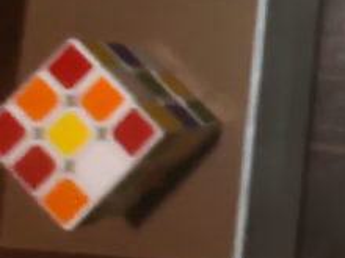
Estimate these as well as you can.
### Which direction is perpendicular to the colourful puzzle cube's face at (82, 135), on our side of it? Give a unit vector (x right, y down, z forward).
(-0.43, 0.05, -0.90)

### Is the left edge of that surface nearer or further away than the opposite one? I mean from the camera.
Further away.

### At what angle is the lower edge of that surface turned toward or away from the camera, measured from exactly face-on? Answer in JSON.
{"direction": "away", "degrees": 3}

